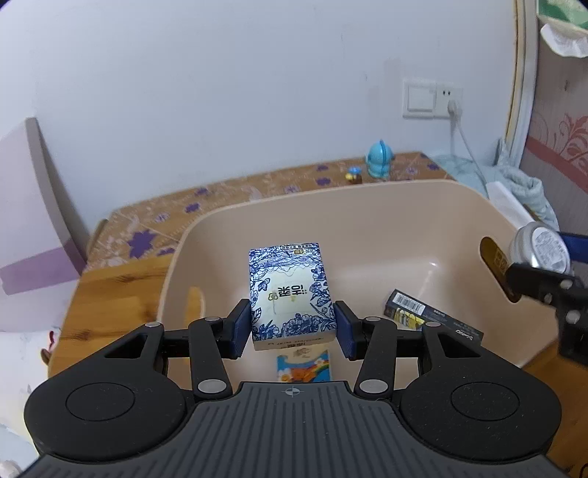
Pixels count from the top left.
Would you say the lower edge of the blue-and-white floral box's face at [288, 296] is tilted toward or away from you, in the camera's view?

toward

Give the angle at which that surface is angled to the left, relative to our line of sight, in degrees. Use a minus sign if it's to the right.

3

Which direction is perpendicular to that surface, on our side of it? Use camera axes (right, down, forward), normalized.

x=-0.02, y=-0.61, z=-0.79

